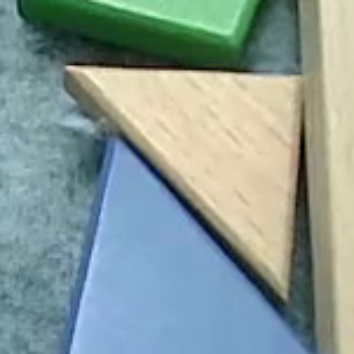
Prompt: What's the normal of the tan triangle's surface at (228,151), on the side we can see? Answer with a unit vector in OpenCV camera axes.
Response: x=0.10, y=-0.42, z=-0.90

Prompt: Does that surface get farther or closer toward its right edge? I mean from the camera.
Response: farther

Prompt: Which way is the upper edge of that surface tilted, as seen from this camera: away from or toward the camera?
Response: away

